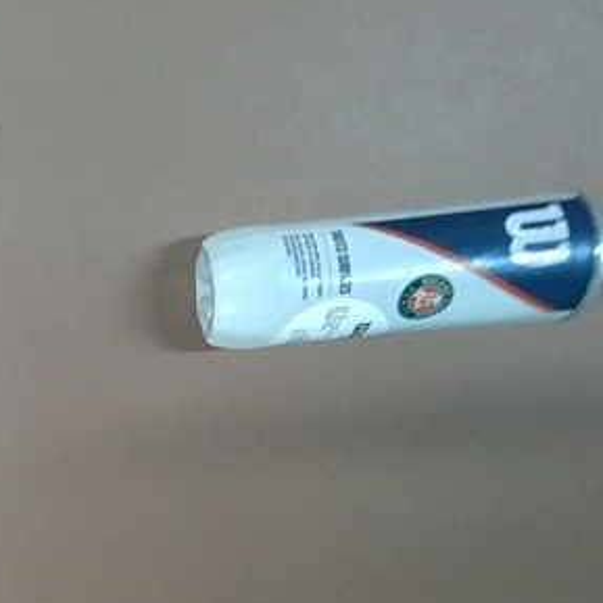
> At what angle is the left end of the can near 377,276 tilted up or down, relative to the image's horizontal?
Down by 6 deg.
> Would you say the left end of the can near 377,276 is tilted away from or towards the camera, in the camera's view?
Towards the camera.
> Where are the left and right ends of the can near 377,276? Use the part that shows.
196,295 and 601,252
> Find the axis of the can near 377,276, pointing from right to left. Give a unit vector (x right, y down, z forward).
[-0.96, 0.07, -0.27]
